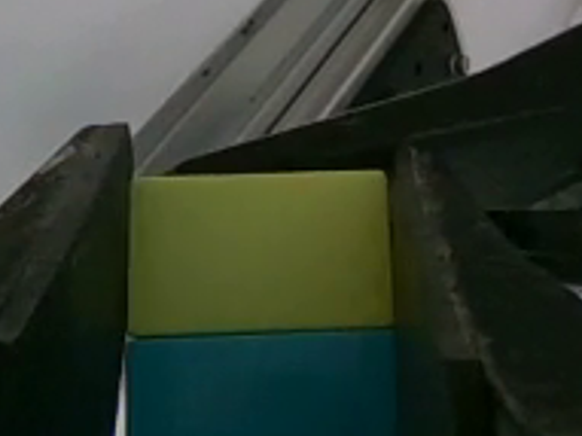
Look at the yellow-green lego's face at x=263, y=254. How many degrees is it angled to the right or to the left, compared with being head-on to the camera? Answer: 3 degrees right.
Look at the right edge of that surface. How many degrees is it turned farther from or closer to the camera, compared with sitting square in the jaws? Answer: 5 degrees farther.
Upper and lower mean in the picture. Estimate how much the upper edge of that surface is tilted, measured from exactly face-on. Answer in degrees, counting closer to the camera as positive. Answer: -5
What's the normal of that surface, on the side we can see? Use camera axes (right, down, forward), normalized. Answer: [0.07, -0.11, -0.99]
